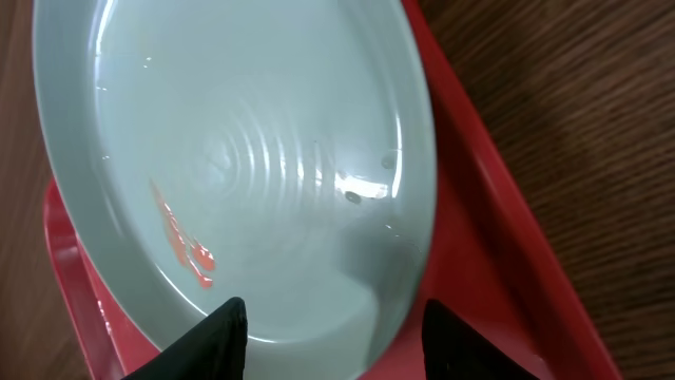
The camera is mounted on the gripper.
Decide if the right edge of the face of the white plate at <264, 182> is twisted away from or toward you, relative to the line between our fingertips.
toward
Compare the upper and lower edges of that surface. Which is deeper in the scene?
lower
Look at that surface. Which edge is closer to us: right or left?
right
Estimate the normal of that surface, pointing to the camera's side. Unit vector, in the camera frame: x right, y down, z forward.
(-0.50, 0.19, -0.85)
